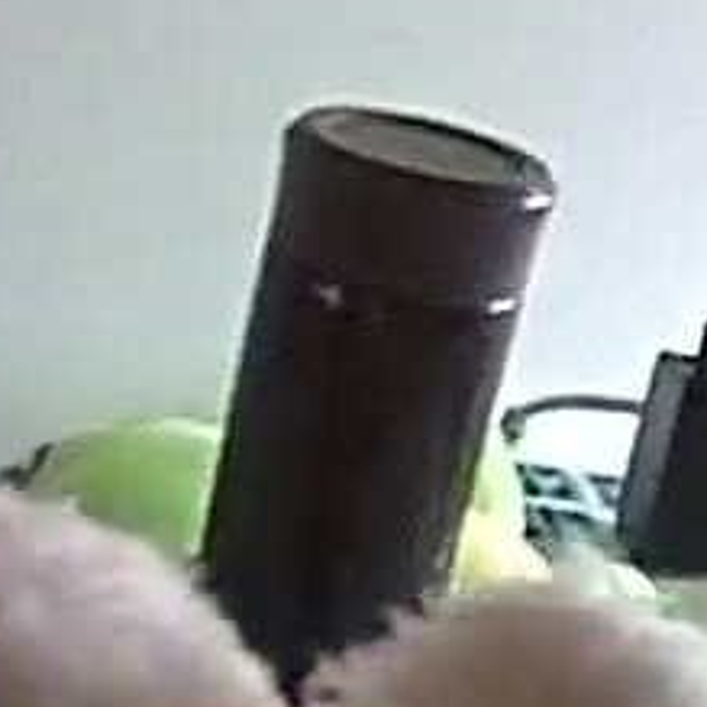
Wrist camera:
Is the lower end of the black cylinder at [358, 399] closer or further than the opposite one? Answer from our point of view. Further.
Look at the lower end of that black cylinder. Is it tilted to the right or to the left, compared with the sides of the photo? Left.
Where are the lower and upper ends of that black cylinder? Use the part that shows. [287, 678] and [434, 121]
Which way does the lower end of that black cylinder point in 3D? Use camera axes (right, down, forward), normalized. (-0.24, 0.92, 0.31)
